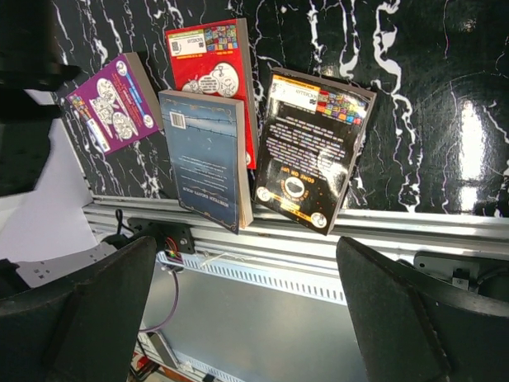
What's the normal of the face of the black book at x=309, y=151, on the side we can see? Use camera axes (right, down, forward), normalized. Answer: (-0.56, 0.39, -0.73)
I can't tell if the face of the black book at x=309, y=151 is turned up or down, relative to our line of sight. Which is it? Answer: down
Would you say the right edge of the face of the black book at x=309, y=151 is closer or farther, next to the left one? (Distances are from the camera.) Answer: closer
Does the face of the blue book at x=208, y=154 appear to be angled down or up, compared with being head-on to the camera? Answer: down
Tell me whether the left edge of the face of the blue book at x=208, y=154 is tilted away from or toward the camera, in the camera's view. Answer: away from the camera
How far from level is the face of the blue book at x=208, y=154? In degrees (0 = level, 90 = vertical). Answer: 4 degrees
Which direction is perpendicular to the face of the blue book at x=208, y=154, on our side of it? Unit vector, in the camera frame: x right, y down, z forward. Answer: (-0.54, 0.45, -0.71)
